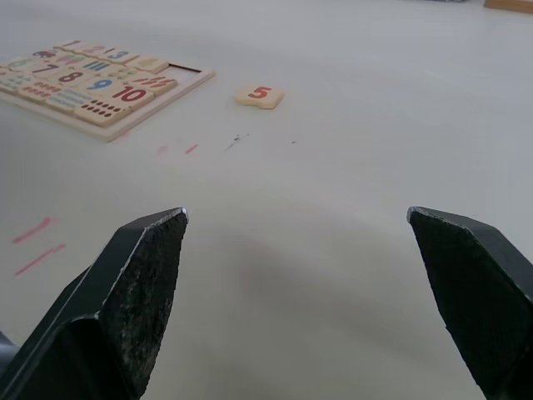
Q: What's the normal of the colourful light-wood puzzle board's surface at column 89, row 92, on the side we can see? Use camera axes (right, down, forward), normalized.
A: [-0.01, -0.71, -0.71]
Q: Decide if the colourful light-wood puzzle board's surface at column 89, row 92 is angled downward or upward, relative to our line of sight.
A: Up.
